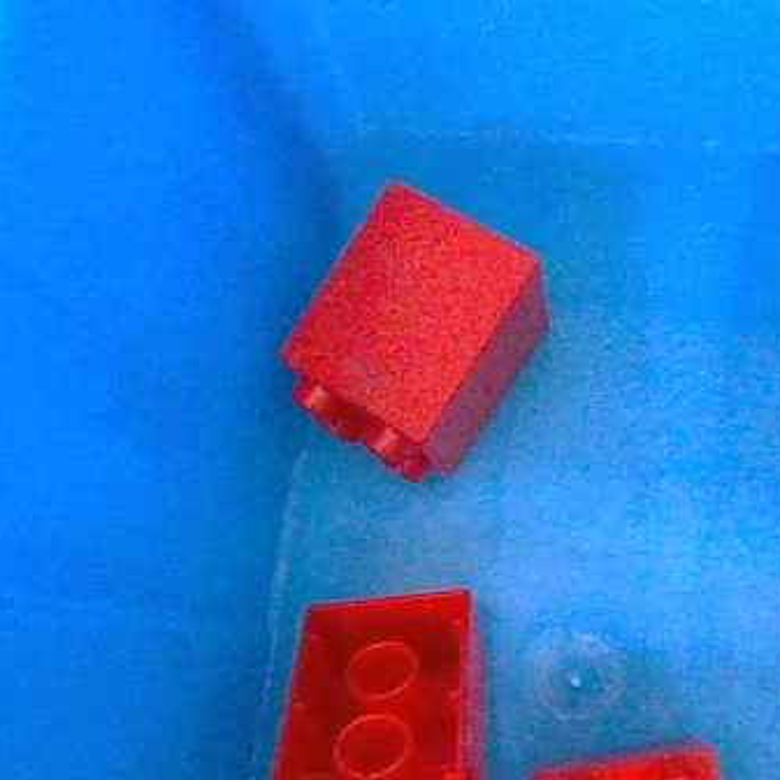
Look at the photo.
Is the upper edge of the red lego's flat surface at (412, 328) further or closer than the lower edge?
Further.
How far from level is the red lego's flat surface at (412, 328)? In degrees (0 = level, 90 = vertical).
5°.
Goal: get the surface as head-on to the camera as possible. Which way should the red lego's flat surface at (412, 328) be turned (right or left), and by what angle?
Turn it right by 7°.
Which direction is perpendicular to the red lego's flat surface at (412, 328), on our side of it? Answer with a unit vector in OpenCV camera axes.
(-0.15, -0.24, -0.96)
